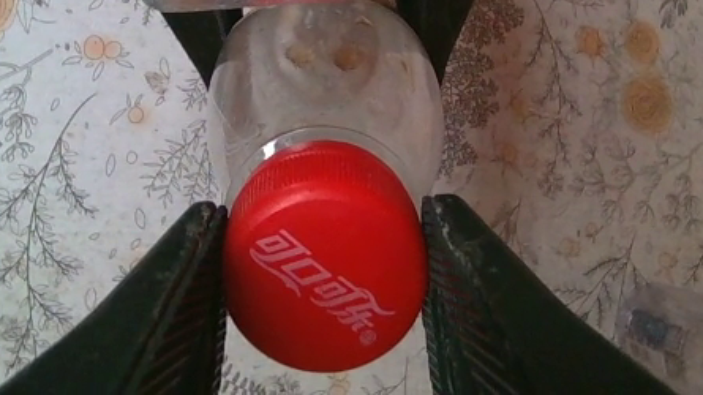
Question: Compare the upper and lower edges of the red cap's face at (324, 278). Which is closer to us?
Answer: upper

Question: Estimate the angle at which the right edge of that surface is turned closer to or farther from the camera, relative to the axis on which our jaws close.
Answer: 0°

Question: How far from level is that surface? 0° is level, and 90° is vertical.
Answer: 28°

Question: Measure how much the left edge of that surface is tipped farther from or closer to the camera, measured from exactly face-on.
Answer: 1° closer

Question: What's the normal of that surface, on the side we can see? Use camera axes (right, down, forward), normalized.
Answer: x=0.05, y=0.53, z=-0.85

